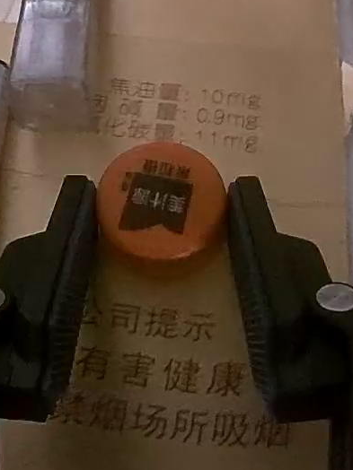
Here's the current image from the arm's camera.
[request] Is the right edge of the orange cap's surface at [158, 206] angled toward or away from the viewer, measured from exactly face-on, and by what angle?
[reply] 2 degrees toward the viewer
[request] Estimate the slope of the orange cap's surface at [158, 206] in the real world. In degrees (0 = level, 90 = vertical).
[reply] 1 degree
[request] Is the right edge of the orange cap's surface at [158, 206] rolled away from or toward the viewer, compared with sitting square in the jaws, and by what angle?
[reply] 1 degree toward the viewer
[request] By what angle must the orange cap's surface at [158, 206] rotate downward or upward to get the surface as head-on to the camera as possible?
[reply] turn it 23 degrees downward
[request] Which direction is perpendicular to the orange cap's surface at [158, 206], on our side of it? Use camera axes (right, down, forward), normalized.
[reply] [0.00, -0.34, -0.94]
